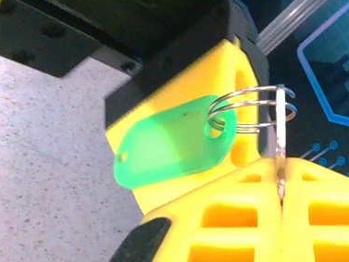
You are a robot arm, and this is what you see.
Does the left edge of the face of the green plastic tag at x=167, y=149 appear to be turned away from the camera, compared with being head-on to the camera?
yep
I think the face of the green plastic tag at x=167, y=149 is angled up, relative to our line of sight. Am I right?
yep
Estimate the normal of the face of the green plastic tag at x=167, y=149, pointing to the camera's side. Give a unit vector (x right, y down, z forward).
[-0.70, -0.31, -0.65]
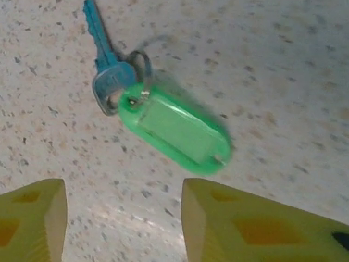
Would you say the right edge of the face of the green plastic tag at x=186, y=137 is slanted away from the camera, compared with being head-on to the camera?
nope
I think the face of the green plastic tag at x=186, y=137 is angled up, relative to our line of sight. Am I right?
nope
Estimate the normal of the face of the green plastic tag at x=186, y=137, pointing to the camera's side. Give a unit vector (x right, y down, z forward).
[-0.34, 0.28, -0.90]
